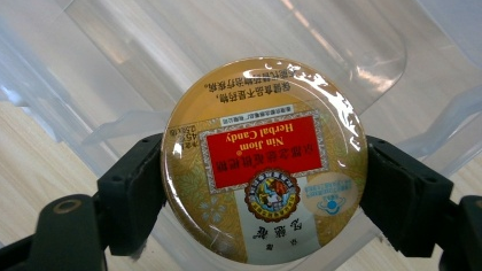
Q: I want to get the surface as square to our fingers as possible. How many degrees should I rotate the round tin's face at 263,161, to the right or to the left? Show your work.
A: Normal (right, down, forward): (0.05, 0.03, -1.00)
Fingers: (-0.01, -0.32, 0.95)
Result: turn it to the left by 2°
